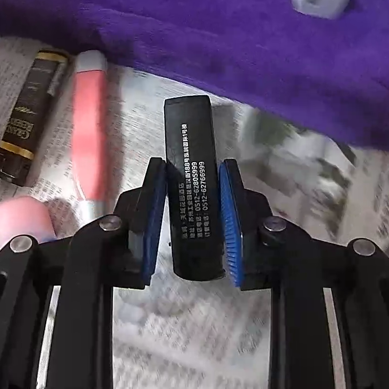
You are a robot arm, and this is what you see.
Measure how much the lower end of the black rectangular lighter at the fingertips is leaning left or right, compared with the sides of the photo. 2 degrees right
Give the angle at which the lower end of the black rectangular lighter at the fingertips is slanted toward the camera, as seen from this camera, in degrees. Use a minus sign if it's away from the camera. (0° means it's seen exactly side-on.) 8
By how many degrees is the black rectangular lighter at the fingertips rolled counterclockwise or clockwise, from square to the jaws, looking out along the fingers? 3 degrees counterclockwise
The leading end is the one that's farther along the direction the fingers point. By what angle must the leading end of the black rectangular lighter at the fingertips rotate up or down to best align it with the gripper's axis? turn it 49 degrees down
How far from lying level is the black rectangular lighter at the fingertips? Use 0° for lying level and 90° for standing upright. 3 degrees
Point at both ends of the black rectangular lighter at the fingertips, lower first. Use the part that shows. (196, 281) and (189, 96)
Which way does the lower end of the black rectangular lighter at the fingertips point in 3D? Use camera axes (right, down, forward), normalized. [0.04, 0.99, -0.11]
